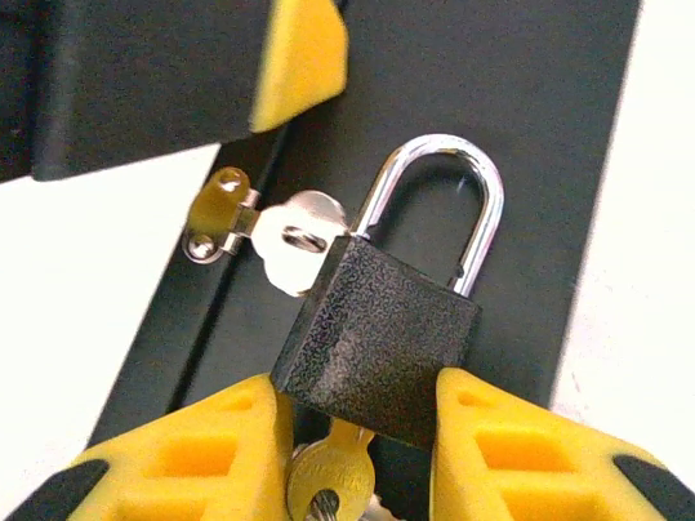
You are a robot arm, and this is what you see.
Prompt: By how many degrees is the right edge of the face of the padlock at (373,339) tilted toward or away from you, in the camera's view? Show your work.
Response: Normal (right, down, forward): [0.33, -0.05, -0.94]
Result: Away by 22 degrees.

